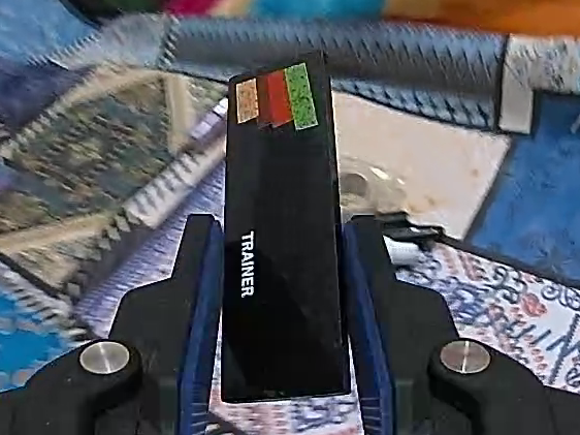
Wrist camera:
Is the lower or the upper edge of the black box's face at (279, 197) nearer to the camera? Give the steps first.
Normal (right, down, forward): [-0.24, -0.43, -0.87]
Result: lower
